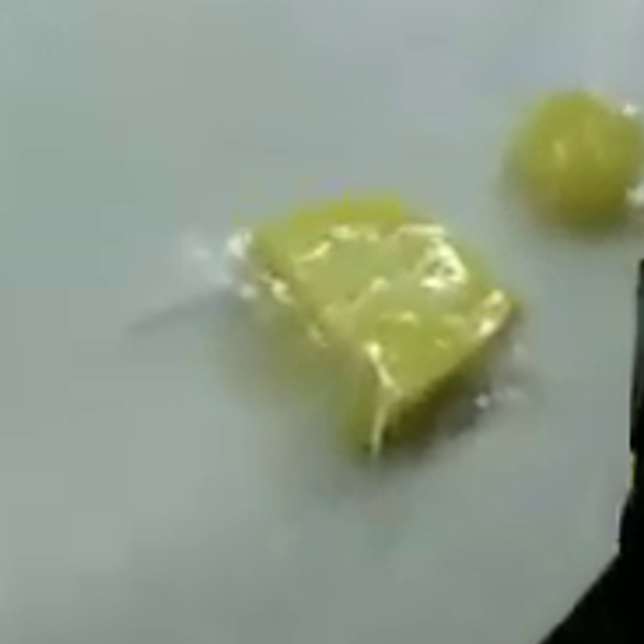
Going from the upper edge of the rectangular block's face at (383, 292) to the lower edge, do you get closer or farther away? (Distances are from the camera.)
Closer
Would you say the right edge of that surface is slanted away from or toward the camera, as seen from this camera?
Away from the camera
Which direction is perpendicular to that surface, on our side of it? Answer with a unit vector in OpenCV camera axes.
(0.32, -0.59, -0.74)
